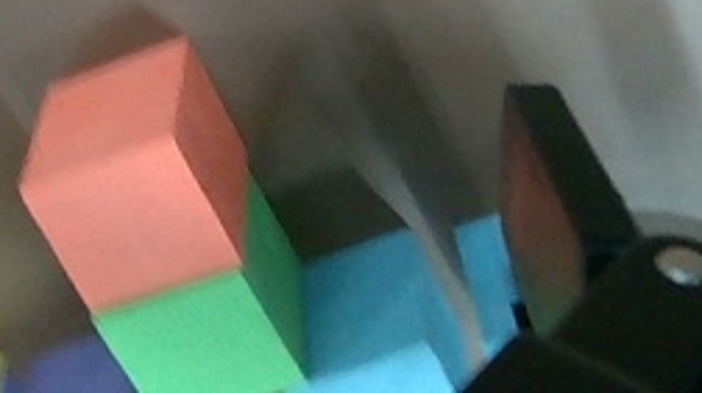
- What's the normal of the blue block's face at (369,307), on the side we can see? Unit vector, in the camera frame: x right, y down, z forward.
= [-0.39, -0.72, -0.58]
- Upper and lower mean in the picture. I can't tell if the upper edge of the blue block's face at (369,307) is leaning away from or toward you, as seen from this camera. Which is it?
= Away from me.
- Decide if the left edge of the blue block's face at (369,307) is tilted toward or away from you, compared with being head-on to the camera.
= Away from me.
